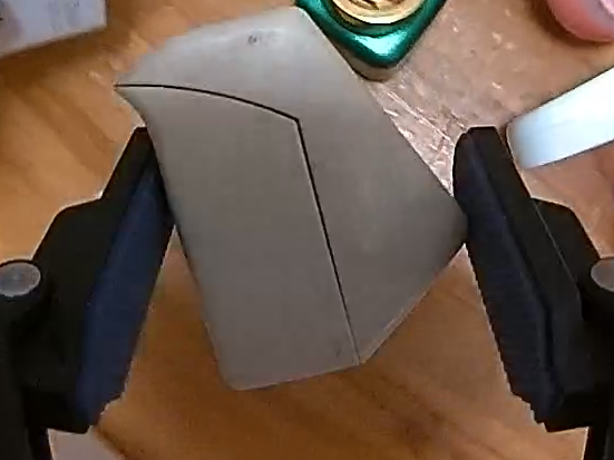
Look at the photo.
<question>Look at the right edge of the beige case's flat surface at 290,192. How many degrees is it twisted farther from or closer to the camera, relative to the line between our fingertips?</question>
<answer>farther by 2 degrees</answer>
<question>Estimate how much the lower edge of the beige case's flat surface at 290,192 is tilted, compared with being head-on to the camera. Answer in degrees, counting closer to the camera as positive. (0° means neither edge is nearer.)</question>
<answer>-13</answer>
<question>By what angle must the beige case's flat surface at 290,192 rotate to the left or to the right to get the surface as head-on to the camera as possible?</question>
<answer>0 degrees</answer>
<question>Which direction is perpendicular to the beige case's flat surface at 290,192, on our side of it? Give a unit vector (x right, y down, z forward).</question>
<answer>(0.02, 0.27, -0.96)</answer>
